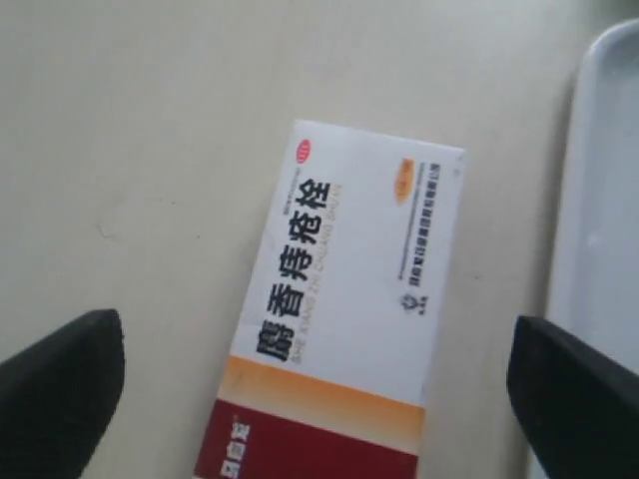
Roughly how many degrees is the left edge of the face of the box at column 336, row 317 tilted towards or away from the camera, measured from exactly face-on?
3 degrees away from the camera

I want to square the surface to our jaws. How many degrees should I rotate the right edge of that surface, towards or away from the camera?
Turn it 5 degrees away from the camera

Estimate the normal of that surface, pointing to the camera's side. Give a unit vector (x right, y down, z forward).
(-0.09, -0.22, -0.97)

